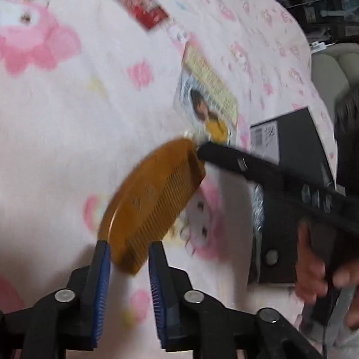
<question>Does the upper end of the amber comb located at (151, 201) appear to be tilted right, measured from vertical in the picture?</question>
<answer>yes</answer>
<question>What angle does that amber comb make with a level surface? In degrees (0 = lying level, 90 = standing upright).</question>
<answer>3 degrees</answer>
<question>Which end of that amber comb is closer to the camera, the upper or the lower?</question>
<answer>lower</answer>
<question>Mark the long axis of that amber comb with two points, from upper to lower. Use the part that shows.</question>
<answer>(193, 142) and (108, 260)</answer>
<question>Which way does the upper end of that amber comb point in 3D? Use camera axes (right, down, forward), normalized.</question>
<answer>(0.41, -0.62, 0.67)</answer>
